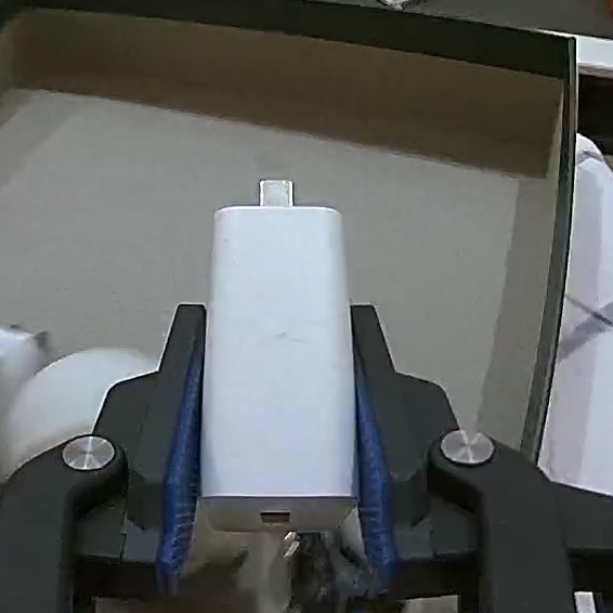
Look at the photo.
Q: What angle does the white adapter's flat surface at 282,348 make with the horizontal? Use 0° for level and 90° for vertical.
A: 6°
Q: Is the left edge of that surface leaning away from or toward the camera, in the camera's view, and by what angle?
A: 3° away
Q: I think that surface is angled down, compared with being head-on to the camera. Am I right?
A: nope
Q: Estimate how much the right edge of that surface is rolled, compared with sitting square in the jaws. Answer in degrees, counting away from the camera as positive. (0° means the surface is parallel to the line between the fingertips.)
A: -4
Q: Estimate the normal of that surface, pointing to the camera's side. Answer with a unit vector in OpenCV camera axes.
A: (-0.02, -0.49, -0.87)
